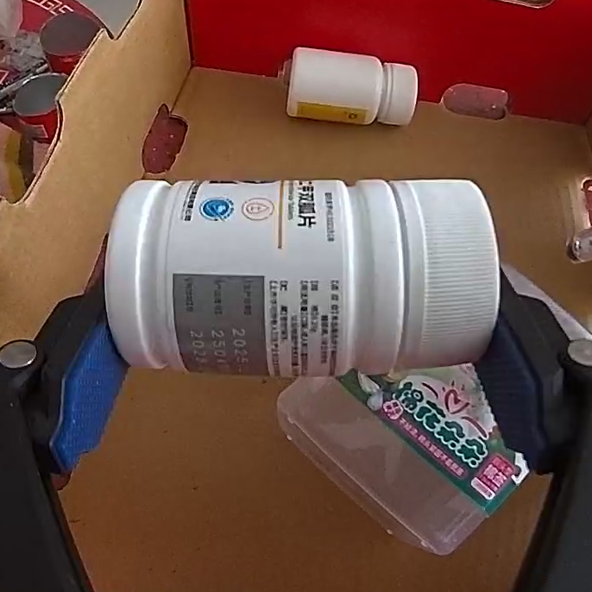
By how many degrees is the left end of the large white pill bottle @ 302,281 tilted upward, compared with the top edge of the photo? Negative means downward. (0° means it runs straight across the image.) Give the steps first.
Ends: left 104,281; right 499,266
Result: -2
